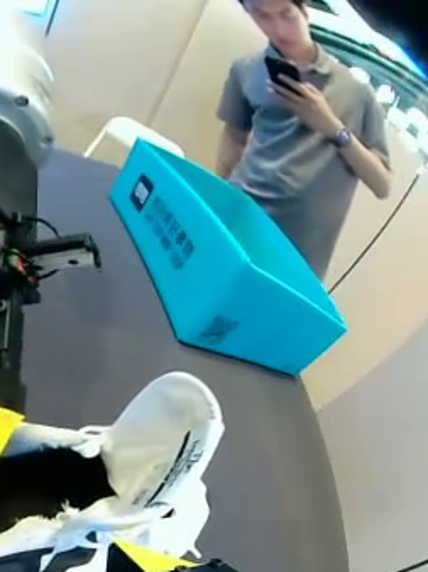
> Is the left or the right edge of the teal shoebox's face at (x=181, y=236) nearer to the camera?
The right edge
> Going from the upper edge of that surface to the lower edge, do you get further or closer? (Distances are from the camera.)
Closer
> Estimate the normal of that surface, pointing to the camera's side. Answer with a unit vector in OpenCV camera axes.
[-0.68, -0.25, -0.69]
